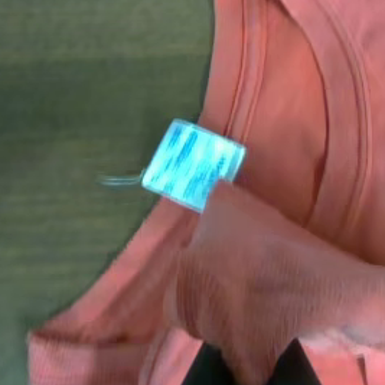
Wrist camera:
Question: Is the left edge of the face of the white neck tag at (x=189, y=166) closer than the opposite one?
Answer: No.

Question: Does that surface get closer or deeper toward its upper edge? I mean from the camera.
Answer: Deeper.

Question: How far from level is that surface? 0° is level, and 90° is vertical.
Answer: 4°.

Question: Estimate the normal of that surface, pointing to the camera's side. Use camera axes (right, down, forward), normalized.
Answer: x=-0.16, y=-0.12, z=-0.98

